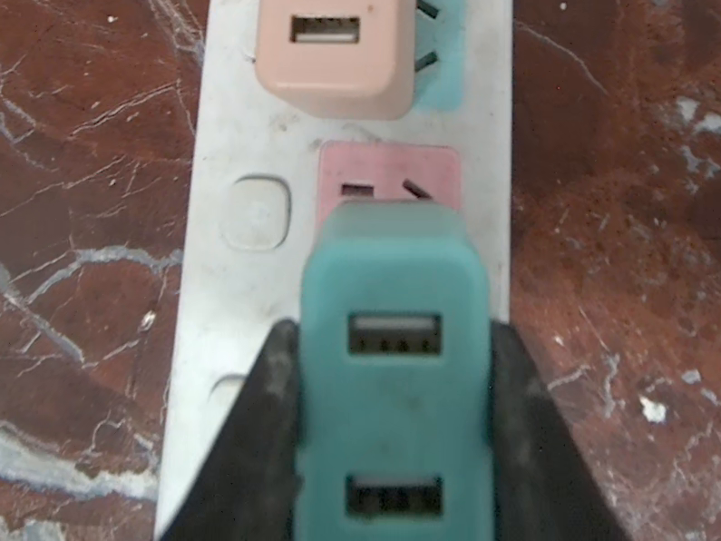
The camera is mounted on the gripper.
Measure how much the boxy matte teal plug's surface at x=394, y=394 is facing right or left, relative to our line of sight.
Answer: 0 degrees
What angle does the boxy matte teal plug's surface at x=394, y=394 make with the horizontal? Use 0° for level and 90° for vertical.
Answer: 5 degrees
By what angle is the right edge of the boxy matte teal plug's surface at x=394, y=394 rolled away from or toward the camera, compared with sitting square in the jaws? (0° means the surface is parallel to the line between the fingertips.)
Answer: Toward by 2 degrees
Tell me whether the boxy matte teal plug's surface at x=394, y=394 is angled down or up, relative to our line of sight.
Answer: Down
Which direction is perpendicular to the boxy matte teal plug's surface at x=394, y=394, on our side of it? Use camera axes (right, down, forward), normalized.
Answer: (-0.05, 0.21, -0.98)
